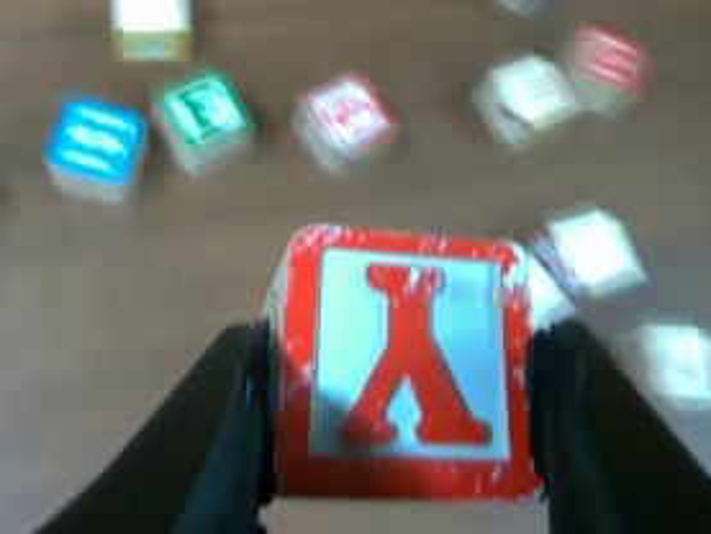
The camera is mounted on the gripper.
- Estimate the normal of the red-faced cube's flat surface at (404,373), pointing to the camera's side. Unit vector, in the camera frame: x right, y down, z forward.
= (0.12, -0.30, -0.95)
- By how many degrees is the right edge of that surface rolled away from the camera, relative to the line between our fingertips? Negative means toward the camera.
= 10
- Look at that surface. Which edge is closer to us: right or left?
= the left edge
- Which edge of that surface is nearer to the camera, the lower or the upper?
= the lower edge
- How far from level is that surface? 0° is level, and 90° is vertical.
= 5 degrees
